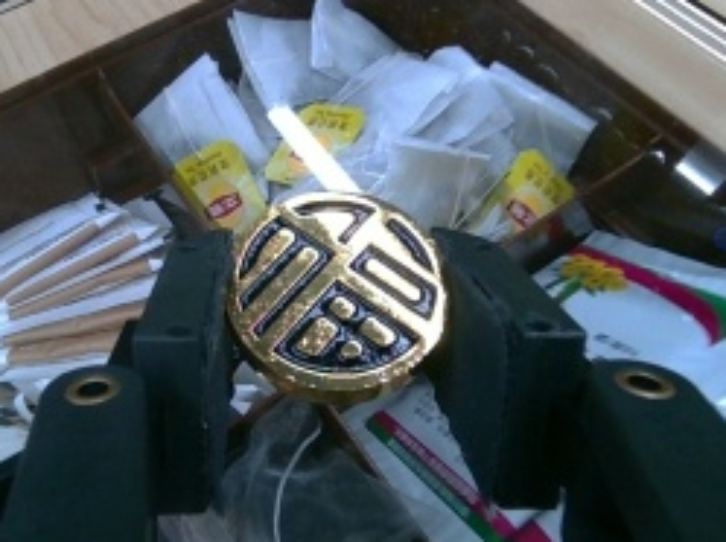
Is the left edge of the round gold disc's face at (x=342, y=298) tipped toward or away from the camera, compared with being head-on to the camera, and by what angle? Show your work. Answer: Normal (right, down, forward): (0.04, -0.48, -0.88)
Result: toward the camera by 1°
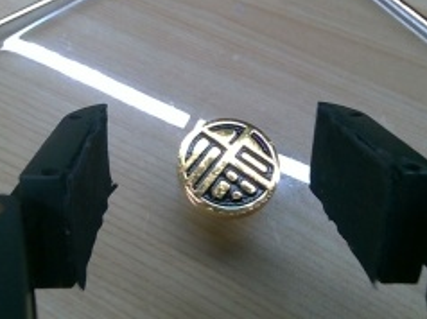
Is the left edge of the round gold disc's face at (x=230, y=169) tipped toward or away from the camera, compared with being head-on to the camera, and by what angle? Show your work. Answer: Normal (right, down, forward): (0.09, -0.28, -0.96)
Result: toward the camera by 8°
